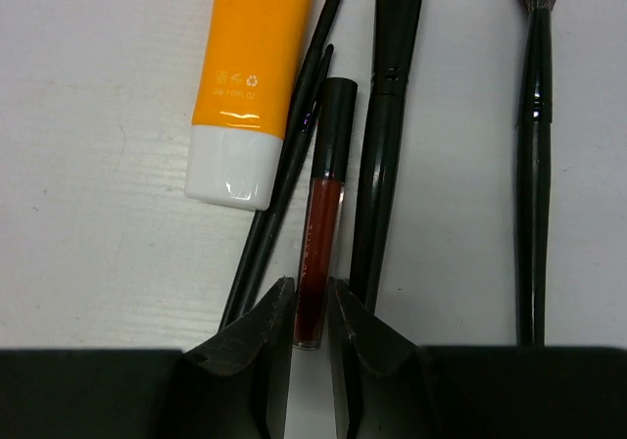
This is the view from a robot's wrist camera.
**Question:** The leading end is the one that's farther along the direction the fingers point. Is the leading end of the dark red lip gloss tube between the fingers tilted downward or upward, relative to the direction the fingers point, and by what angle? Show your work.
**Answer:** Ends: upper column 342, row 78; lower column 304, row 349
Axis, lower to upper (right, down, forward): (0.14, -0.99, 0.00)
Fingers: (0.00, -0.73, 0.68)
Result: Up by 43°.

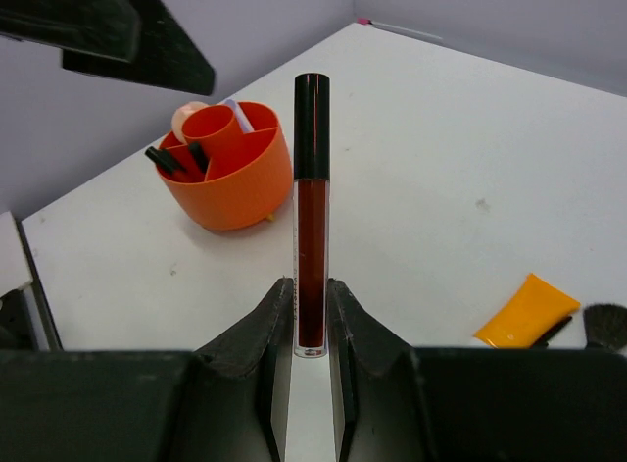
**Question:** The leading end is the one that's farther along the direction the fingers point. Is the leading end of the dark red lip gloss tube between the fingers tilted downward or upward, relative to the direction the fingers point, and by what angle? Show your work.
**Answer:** Ends: upper column 311, row 73; lower column 313, row 357
Axis, lower to upper (right, down, forward): (-0.01, -1.00, -0.02)
Fingers: (0.00, -0.75, 0.66)
Result: Up by 43°.

